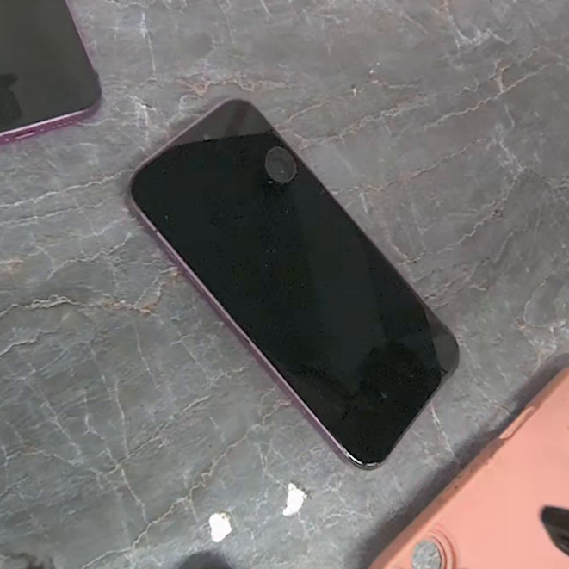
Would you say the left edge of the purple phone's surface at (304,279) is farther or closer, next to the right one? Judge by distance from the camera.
closer

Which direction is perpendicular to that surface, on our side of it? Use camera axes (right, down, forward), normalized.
[0.31, -0.25, -0.92]

